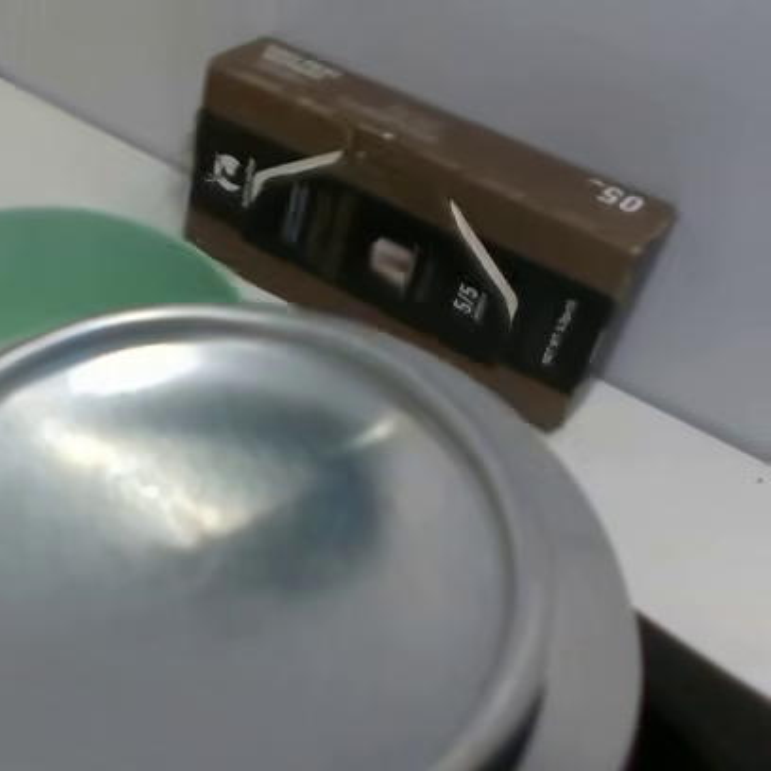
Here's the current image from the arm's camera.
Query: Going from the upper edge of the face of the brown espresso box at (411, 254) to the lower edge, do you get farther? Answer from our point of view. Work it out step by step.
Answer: Normal (right, down, forward): x=-0.52, y=0.52, z=-0.68
Result: yes
